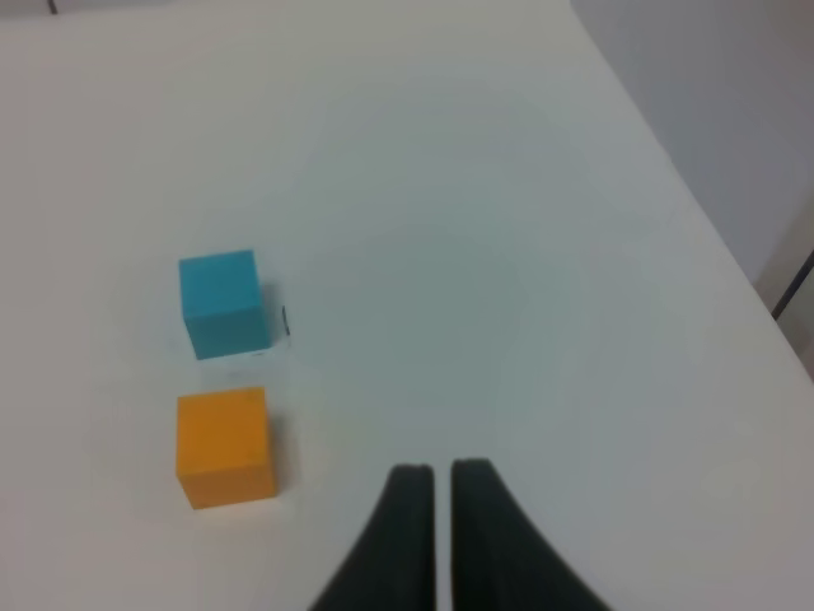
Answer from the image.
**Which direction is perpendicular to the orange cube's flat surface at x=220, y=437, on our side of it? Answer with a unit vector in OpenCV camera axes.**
(0.04, -0.61, -0.79)

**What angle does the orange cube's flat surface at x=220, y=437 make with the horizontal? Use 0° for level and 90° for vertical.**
2 deg

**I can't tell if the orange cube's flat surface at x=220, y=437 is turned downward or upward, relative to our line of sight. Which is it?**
up

